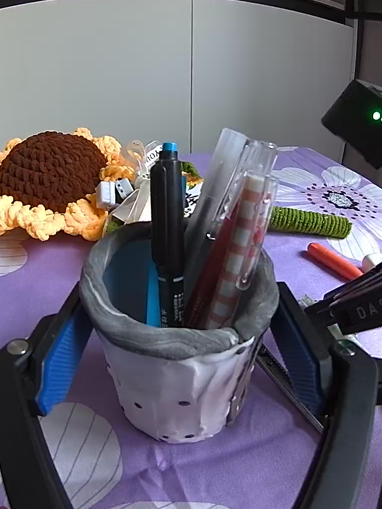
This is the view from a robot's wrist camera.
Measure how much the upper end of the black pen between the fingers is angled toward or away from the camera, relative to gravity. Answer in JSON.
{"direction": "away", "degrees": 25}
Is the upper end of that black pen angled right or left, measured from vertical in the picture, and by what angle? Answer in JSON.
{"direction": "left", "degrees": 1}
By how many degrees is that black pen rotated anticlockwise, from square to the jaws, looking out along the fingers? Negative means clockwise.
1
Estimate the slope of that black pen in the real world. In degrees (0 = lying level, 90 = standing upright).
65°
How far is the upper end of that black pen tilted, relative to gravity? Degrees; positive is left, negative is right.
0
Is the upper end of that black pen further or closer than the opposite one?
closer
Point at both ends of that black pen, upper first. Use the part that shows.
x=166, y=142 and x=171, y=327
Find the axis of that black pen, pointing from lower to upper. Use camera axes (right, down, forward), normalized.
x=-0.01, y=-0.97, z=-0.23
